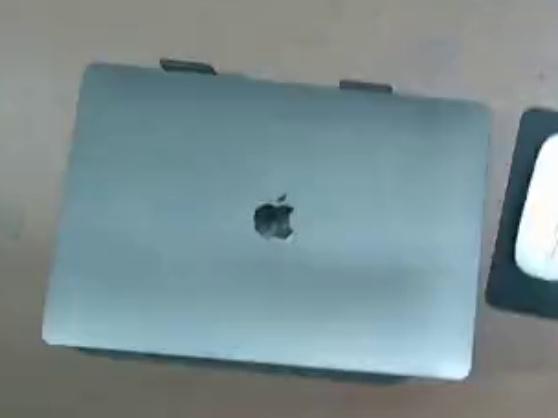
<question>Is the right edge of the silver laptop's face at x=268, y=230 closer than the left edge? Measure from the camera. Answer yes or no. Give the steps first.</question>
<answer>Normal (right, down, forward): (-0.20, -0.30, -0.93)
Result: Yes.</answer>
